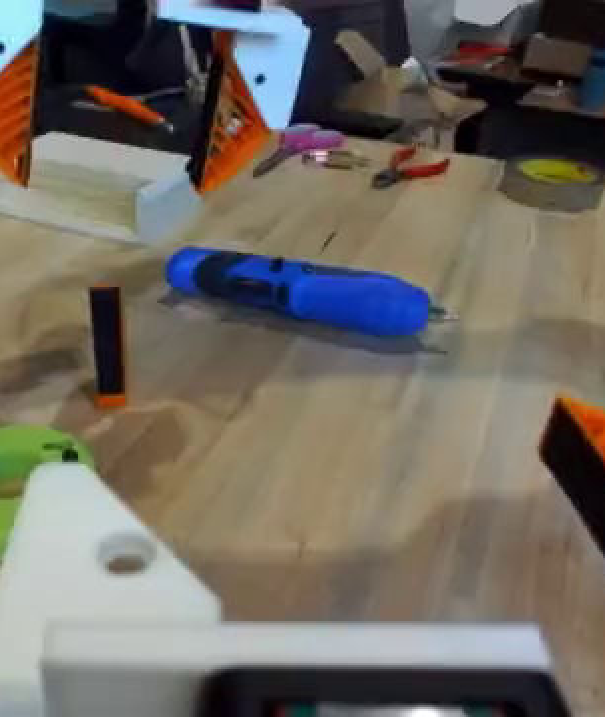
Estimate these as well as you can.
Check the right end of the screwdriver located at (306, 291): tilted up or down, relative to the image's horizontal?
down
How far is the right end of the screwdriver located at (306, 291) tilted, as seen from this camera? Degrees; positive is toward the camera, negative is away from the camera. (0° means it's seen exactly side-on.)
15
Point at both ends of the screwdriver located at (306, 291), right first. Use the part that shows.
(452, 320) and (167, 264)
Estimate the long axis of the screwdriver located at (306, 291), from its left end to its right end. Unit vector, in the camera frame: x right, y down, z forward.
x=0.94, y=0.22, z=-0.24
